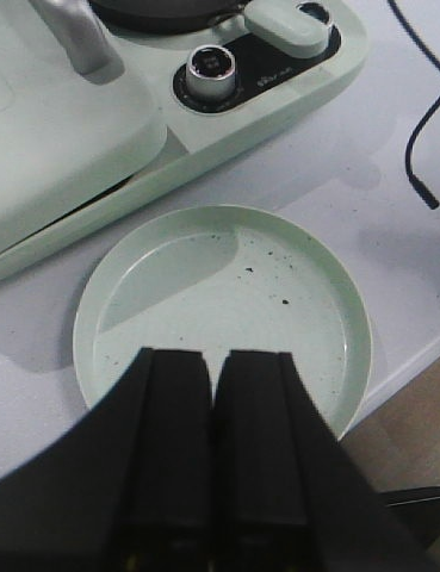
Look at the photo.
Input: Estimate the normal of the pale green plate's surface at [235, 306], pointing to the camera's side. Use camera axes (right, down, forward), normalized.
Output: [0.06, -0.39, -0.92]
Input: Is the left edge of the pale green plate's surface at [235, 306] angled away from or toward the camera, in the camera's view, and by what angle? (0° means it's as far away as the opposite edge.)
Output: 5° toward
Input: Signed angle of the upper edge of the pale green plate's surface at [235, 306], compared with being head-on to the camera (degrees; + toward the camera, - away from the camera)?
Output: -21
